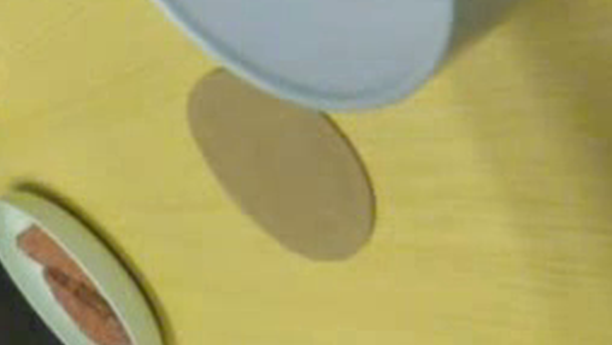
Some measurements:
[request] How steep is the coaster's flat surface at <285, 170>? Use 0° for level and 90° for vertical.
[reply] 1°.
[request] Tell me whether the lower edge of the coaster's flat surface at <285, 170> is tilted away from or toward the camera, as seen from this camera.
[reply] Away from the camera.
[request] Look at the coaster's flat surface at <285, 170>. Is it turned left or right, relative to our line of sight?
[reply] Left.
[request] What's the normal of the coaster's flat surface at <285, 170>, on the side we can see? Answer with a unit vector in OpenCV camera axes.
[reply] x=-0.61, y=0.51, z=-0.60
